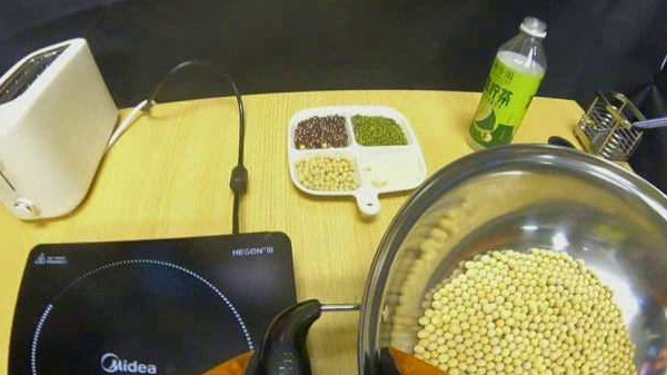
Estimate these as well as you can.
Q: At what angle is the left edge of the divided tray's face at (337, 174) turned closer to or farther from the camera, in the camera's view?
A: closer by 5°
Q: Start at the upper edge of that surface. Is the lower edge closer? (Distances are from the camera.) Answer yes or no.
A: yes
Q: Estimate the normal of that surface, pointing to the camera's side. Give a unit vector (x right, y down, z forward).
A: x=0.05, y=-0.65, z=-0.76
